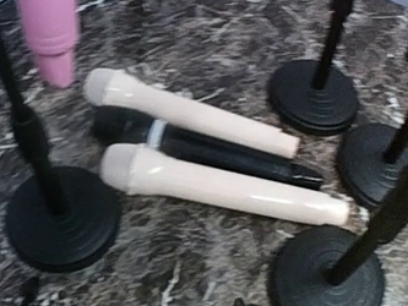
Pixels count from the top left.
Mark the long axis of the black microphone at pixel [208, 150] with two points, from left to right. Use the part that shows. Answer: [93, 116] and [322, 183]
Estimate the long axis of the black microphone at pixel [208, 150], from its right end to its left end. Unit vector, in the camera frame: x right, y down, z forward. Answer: [-0.96, -0.28, 0.03]
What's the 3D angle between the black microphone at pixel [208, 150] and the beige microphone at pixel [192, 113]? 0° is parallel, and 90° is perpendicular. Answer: 3°
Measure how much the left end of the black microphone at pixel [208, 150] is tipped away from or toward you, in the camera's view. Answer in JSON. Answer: {"direction": "away", "degrees": 1}
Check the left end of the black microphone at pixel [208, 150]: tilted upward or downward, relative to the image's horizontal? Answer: up
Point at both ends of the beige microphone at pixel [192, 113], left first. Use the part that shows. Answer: [86, 79] and [297, 149]
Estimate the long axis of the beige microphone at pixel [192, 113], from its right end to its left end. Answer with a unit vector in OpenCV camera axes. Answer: [-0.94, -0.33, 0.05]
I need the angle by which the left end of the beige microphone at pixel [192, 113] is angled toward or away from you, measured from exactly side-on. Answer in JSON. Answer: {"direction": "away", "degrees": 7}
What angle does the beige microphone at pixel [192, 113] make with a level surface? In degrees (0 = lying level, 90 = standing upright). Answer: 5°
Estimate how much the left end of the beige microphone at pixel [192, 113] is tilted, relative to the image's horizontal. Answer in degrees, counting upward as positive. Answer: 19
